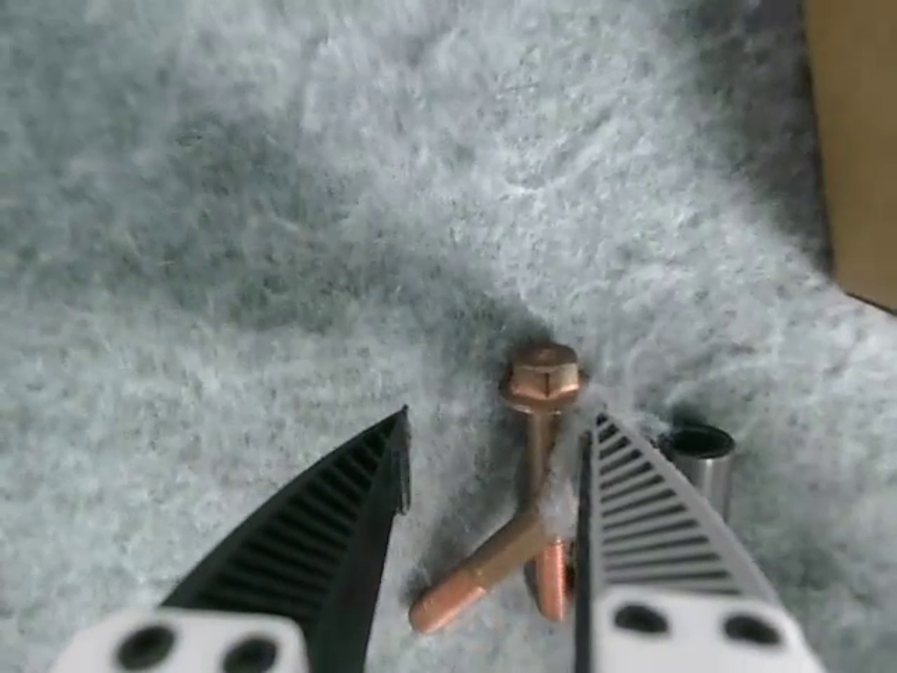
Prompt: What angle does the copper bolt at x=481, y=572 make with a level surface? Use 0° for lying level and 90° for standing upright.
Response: 9 degrees

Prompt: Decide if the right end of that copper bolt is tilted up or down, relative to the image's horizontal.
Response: Up

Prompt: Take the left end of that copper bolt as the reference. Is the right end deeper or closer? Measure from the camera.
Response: Closer

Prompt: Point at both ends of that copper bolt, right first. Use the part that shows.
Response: x=545, y=518 and x=414, y=628

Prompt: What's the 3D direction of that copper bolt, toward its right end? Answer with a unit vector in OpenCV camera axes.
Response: [0.62, -0.68, -0.40]

